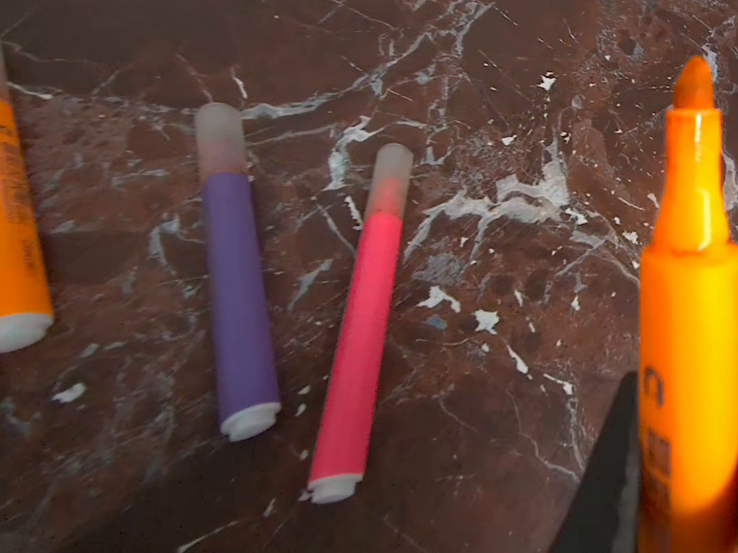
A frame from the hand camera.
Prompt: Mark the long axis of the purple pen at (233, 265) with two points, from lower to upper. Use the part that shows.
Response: (249, 437) and (218, 103)

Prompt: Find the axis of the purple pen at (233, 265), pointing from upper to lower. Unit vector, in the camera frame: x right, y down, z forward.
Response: x=0.23, y=0.88, z=-0.42

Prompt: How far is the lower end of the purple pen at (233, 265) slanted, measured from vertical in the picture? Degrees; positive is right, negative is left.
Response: 5

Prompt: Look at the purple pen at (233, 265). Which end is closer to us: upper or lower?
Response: the lower end

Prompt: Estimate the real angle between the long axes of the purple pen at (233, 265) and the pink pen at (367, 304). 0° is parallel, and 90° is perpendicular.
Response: 19°

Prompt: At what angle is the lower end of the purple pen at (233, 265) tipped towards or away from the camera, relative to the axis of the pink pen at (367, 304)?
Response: 5° towards the camera

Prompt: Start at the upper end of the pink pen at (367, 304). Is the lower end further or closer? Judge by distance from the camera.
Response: closer

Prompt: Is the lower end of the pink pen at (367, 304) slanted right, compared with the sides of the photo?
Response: nope

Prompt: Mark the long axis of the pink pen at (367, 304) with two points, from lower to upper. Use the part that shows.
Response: (333, 502) and (396, 144)

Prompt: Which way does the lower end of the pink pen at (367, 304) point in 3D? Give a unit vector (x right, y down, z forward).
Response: x=-0.09, y=0.91, z=-0.39

